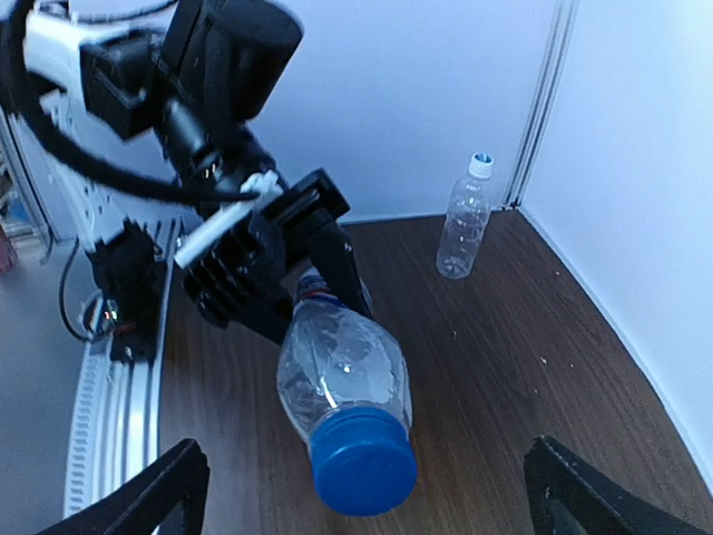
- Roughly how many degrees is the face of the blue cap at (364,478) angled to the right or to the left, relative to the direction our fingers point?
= 7 degrees to the right
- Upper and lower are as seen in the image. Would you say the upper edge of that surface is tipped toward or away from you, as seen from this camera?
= Toward me
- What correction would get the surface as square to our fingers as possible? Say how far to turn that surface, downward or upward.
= Turn it 16 degrees downward
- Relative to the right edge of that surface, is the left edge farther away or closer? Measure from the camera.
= Closer
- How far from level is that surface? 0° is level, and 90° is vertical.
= 53 degrees
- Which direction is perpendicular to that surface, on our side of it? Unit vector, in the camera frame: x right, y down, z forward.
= (0.10, 0.13, -0.99)
